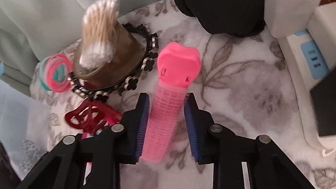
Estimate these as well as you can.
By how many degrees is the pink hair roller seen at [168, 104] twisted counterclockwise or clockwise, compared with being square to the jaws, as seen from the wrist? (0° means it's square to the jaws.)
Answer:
Clockwise by 13 degrees.
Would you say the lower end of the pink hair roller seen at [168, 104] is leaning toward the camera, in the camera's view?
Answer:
No.
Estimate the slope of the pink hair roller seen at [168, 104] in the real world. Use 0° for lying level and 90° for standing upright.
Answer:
28 degrees.
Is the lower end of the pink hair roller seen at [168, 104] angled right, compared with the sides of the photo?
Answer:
No.
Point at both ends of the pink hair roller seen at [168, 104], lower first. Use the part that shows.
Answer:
[150, 162] and [183, 44]
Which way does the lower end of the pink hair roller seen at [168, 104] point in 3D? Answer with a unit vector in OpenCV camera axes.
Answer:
x=-0.23, y=0.89, z=0.39
